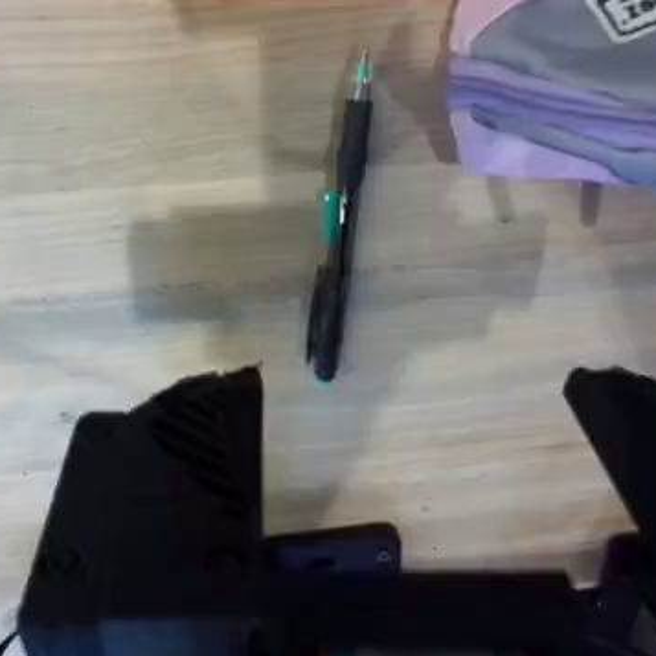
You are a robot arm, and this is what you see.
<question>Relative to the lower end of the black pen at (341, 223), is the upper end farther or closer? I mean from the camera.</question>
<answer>Closer</answer>
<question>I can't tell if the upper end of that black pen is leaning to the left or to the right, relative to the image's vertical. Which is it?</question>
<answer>Right</answer>
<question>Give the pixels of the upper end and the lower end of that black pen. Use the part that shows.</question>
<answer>(367, 52) and (317, 380)</answer>
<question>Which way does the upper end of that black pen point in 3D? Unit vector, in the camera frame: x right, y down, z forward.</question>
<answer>x=0.14, y=-0.92, z=-0.37</answer>
